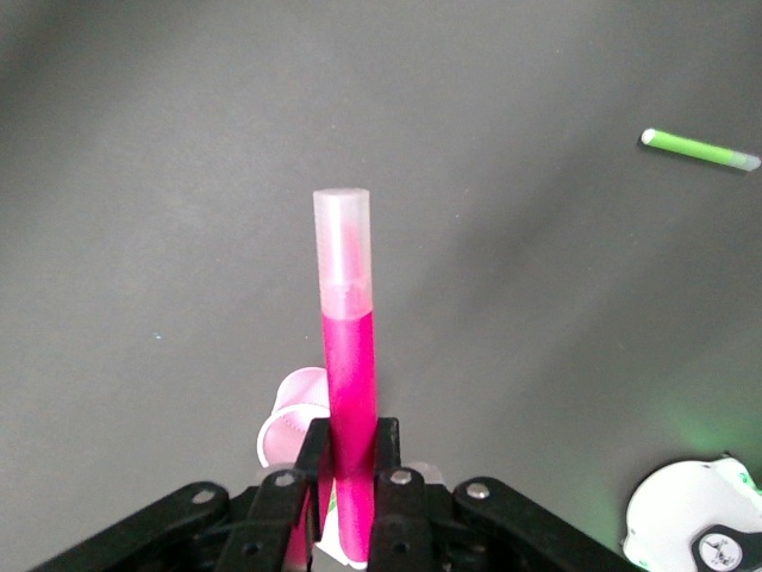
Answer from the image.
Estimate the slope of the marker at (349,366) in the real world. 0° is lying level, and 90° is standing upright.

5 degrees

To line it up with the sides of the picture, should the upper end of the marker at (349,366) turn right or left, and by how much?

turn it 2 degrees right

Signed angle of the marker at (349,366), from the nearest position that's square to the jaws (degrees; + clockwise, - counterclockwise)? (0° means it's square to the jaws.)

0

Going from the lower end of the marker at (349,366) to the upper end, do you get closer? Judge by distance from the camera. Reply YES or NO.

YES

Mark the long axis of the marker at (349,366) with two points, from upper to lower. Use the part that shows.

(342,189) and (358,565)

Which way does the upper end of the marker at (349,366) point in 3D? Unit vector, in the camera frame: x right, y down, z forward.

[-0.02, -0.95, -0.30]

